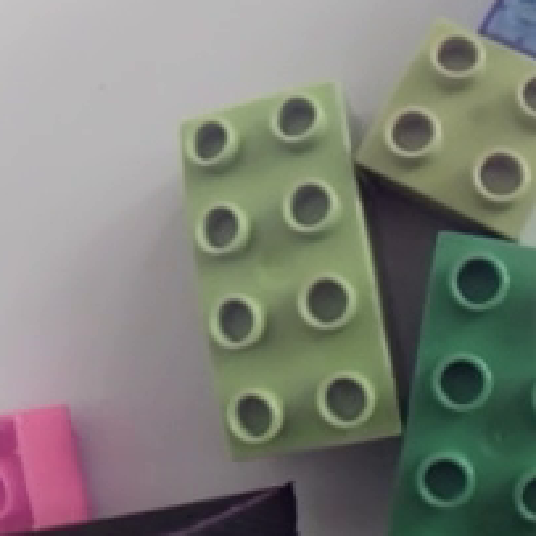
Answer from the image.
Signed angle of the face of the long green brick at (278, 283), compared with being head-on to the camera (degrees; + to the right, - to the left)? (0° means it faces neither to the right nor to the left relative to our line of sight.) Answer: -17
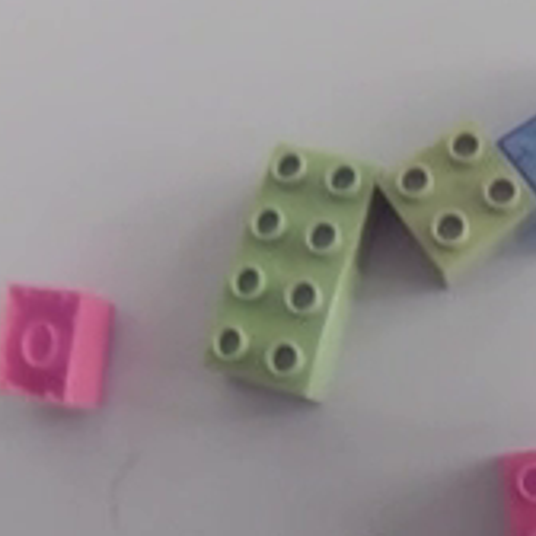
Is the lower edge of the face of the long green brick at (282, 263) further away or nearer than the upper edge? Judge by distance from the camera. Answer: nearer
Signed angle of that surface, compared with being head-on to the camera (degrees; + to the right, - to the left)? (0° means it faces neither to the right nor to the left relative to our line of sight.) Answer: -17
